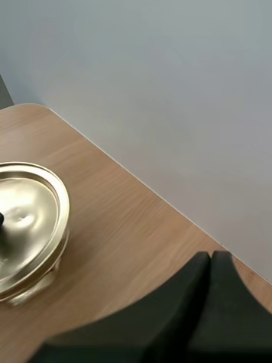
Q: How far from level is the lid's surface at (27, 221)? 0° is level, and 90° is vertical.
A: 2 degrees
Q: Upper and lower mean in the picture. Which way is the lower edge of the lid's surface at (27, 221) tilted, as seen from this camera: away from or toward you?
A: toward me
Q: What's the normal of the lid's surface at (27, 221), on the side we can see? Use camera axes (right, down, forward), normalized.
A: (-0.03, -0.61, -0.79)
